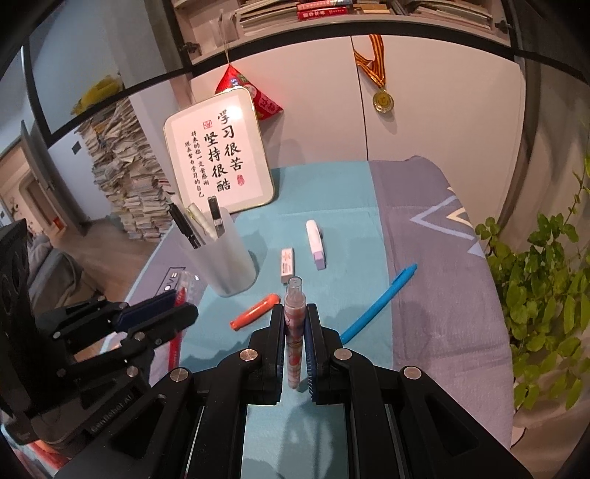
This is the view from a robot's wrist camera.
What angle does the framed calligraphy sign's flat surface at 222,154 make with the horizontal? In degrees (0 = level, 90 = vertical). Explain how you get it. Normal (right, down, forward): (-0.02, 0.31, -0.95)
Up: (-0.21, -0.71, -0.67)
Result: 65°
